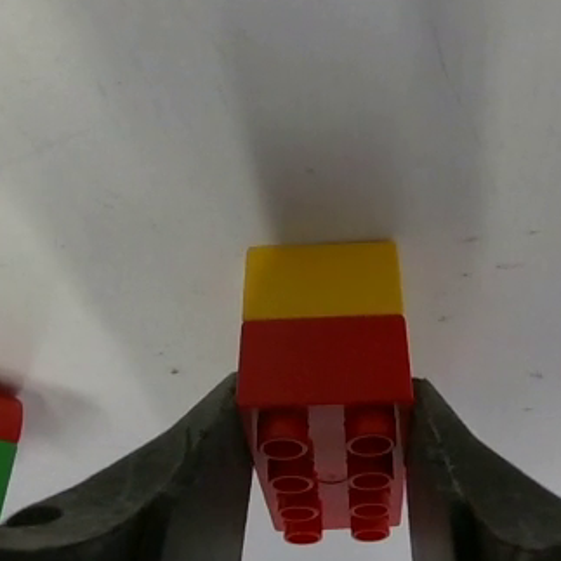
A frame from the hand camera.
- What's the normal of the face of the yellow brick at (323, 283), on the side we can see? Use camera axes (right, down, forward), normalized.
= x=-0.11, y=-0.67, z=-0.73
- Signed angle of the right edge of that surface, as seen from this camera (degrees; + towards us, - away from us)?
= 5
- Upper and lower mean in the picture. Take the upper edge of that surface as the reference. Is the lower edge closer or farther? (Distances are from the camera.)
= closer
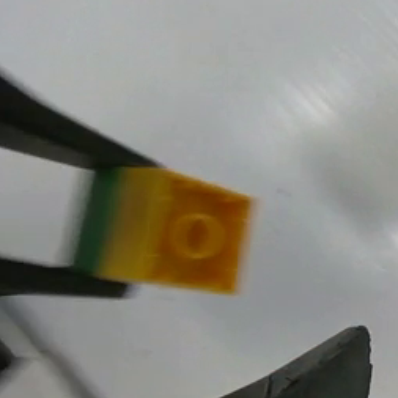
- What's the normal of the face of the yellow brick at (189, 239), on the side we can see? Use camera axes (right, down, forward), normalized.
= x=0.58, y=-0.02, z=-0.81
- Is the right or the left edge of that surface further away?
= right
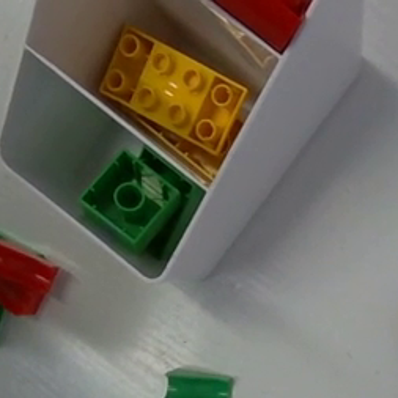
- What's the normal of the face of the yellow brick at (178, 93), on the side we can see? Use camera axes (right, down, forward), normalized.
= x=-0.30, y=-0.07, z=-0.95
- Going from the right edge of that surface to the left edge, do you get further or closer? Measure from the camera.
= further
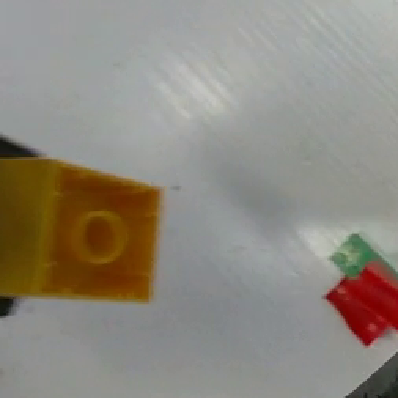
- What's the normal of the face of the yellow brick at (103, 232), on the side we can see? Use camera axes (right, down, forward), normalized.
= x=0.73, y=-0.03, z=-0.69
